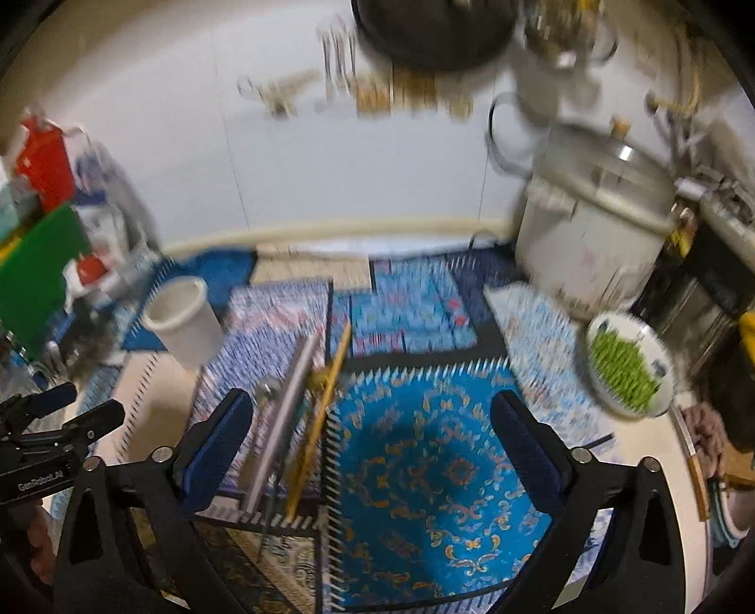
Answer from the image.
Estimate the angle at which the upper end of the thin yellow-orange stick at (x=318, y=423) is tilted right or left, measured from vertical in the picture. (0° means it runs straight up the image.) right by 17 degrees
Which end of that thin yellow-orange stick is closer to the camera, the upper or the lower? lower
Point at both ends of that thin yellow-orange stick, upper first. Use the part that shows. (x=350, y=322) and (x=288, y=522)
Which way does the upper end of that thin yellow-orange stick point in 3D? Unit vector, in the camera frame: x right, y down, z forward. [0.21, -0.77, 0.60]
